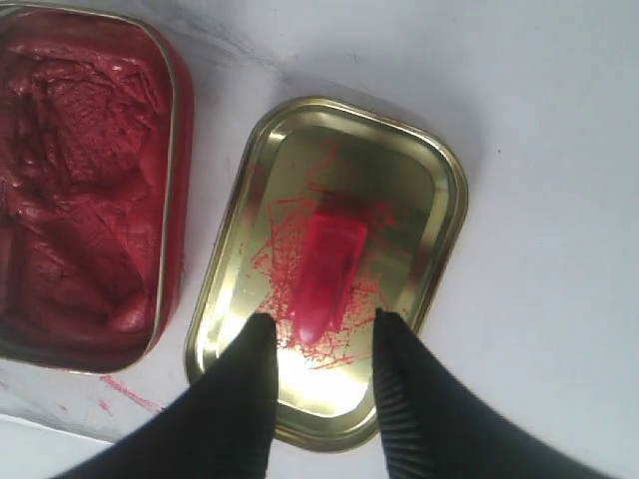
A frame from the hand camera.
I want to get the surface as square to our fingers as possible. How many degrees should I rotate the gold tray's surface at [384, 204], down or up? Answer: Turn it down by 12 degrees.
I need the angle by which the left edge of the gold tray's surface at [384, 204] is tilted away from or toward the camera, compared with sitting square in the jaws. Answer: Away from the camera by 4 degrees.
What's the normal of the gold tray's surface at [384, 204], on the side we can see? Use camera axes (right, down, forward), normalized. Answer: x=-0.08, y=0.20, z=-0.98
